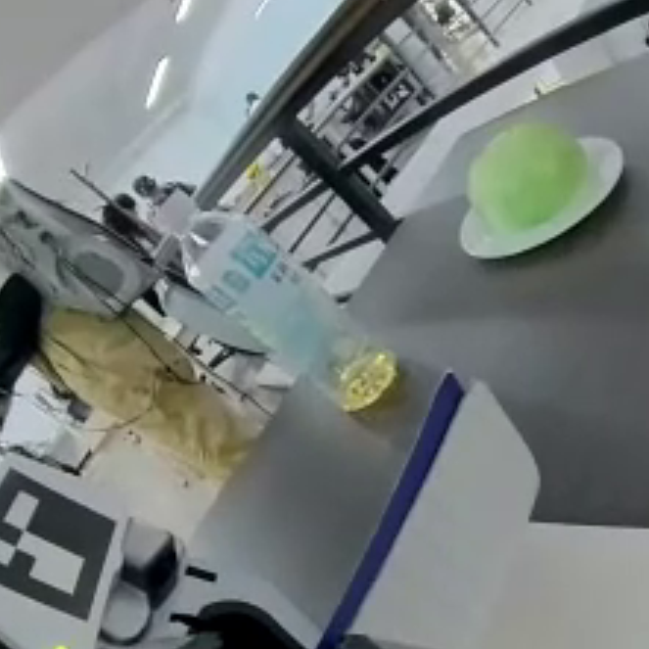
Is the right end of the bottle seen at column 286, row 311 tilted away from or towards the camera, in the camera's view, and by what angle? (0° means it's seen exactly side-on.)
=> away by 17°
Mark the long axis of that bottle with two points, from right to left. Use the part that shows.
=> column 383, row 395 and column 185, row 227
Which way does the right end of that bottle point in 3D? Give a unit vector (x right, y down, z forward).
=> [0.70, 0.62, 0.35]
